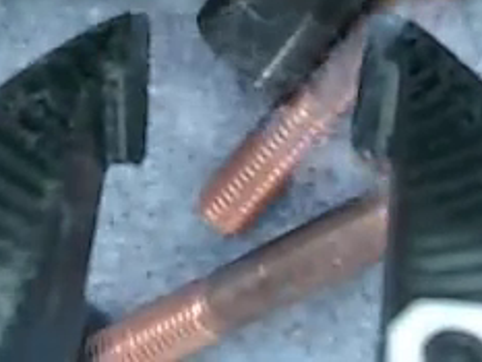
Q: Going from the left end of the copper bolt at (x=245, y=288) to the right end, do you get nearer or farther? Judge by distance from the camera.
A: Nearer
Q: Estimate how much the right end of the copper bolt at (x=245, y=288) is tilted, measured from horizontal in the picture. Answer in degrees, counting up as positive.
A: 23
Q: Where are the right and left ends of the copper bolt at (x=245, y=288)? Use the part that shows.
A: (x=399, y=223) and (x=85, y=357)
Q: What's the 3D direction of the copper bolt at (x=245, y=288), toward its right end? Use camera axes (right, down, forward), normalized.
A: (0.80, -0.36, -0.48)
